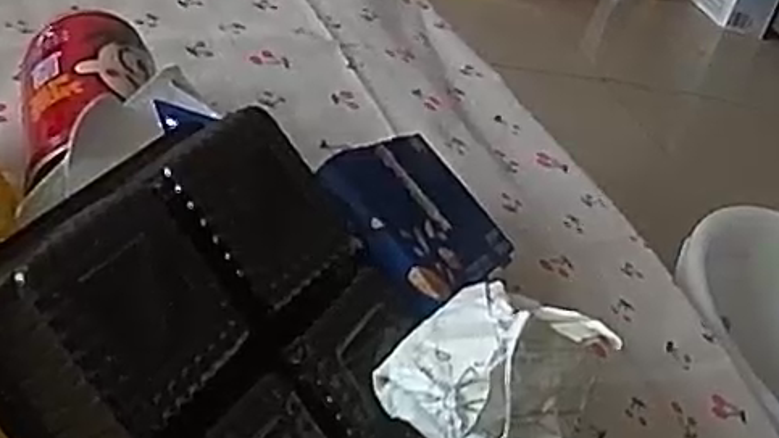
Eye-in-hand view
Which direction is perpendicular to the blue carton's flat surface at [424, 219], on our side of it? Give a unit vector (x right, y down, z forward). x=0.69, y=-0.62, z=-0.37
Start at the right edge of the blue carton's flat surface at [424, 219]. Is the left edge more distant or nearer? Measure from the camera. nearer
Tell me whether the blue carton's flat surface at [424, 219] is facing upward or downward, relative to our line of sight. up
